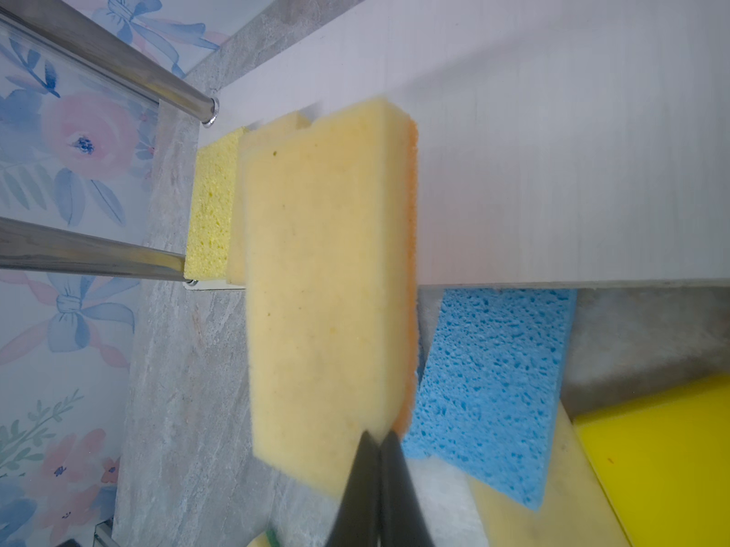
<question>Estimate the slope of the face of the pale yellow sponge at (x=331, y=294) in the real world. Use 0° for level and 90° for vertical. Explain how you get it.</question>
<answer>Normal (right, down, forward): (-0.59, 0.00, -0.81)
Up: (-0.57, -0.14, -0.81)
Result: 8°</answer>
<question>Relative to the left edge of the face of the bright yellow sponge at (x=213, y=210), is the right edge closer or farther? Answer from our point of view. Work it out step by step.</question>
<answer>Normal (right, down, forward): (-0.58, -0.13, -0.81)
Result: Closer</answer>
